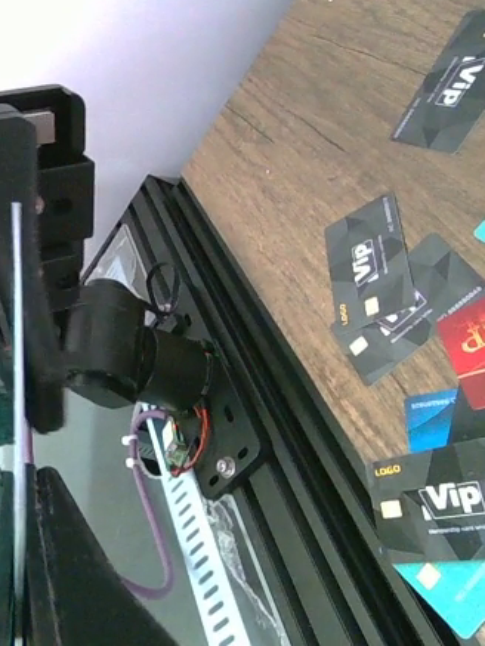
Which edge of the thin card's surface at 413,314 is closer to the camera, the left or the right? Right.
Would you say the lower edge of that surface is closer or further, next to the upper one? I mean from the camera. Closer.
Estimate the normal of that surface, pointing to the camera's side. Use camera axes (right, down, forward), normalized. (-0.75, -0.26, -0.61)
